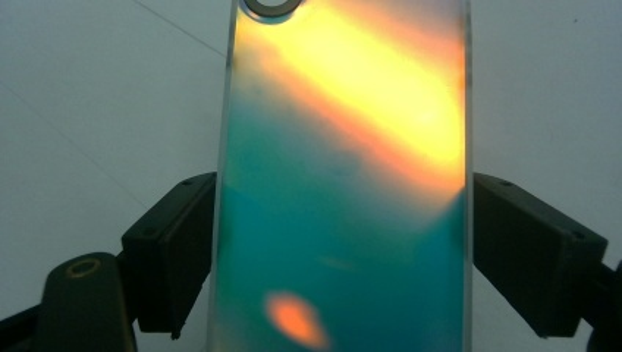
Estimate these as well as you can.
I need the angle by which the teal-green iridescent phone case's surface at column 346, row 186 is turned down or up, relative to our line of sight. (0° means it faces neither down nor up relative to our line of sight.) 3 degrees up
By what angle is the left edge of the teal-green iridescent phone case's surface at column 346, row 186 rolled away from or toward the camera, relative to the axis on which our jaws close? 2 degrees away
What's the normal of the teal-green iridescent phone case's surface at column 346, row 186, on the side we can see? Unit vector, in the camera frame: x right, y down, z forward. x=-0.02, y=-0.09, z=-1.00
